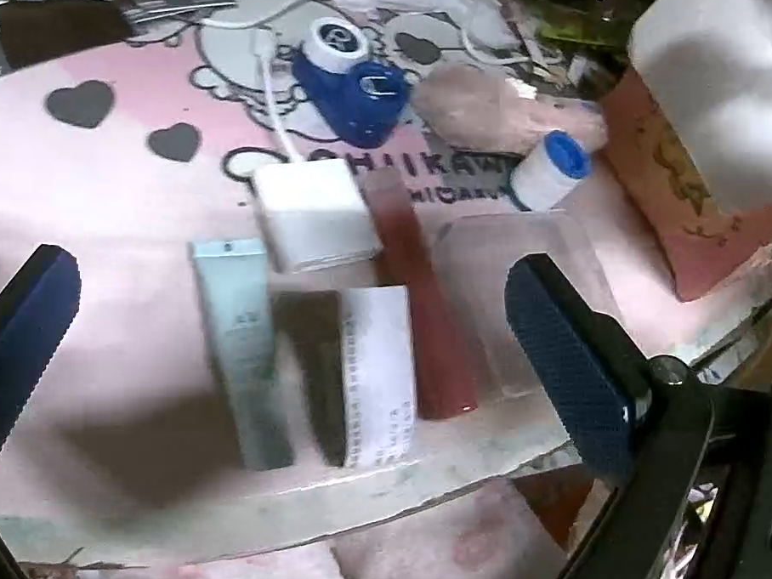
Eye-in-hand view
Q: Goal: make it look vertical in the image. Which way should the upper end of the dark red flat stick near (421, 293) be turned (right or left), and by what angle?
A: turn it 19 degrees right
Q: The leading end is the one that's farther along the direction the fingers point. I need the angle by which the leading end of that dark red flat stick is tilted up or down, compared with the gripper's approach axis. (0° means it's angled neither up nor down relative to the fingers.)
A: 34 degrees up
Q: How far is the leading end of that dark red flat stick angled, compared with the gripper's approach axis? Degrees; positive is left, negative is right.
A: 14
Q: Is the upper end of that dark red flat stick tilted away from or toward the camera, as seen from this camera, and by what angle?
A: 16 degrees away
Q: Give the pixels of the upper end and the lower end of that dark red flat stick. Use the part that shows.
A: (377, 170) and (461, 415)
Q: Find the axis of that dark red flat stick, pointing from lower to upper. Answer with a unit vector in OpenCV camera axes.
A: [-0.30, -0.91, 0.29]
